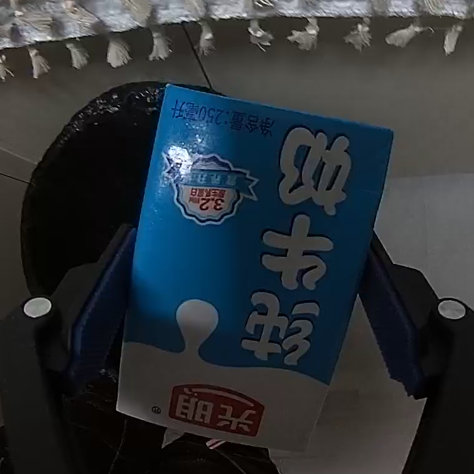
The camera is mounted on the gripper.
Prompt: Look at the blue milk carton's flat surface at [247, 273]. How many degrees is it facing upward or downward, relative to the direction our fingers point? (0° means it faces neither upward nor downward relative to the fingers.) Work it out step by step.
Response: Normal (right, down, forward): x=-0.07, y=0.19, z=-0.98
Fingers: x=0.03, y=-0.50, z=0.87
Result: upward by 19 degrees

